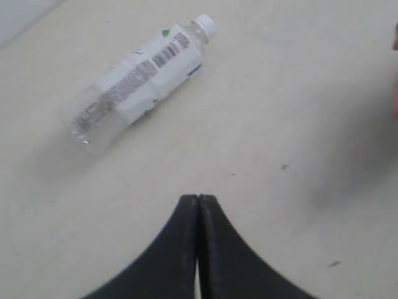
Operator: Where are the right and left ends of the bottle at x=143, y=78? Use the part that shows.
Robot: x=213, y=22 and x=72, y=135
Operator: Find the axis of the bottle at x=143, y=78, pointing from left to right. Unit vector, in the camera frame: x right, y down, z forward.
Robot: x=0.75, y=-0.65, z=0.11
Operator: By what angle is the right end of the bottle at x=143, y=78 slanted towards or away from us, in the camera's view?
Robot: away by 8°
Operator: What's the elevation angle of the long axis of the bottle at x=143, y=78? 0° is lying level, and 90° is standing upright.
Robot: 3°
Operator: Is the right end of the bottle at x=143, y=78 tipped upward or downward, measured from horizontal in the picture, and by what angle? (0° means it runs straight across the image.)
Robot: up by 39°
